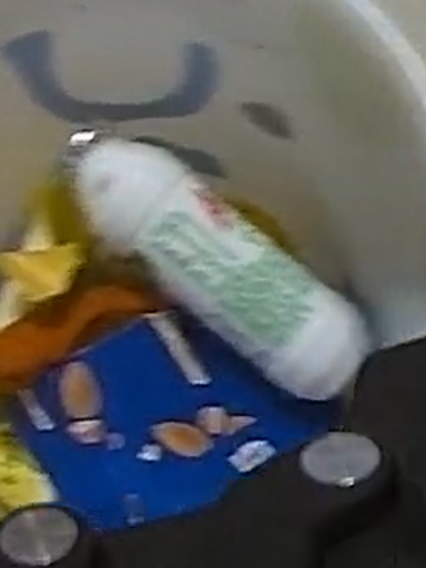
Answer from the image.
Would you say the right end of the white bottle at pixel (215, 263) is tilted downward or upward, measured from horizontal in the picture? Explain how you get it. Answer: Ends: right (357, 374); left (79, 145)
Result: Downward.
